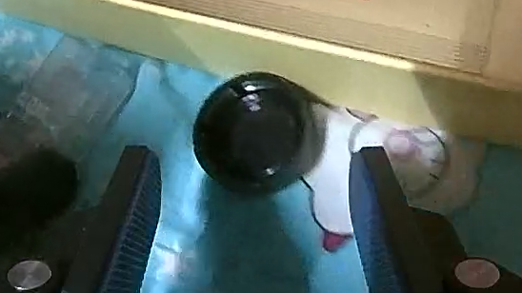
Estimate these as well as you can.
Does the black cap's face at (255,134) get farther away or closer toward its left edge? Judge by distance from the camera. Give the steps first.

Normal (right, down, forward): [-0.23, -0.09, -0.97]
Result: farther away

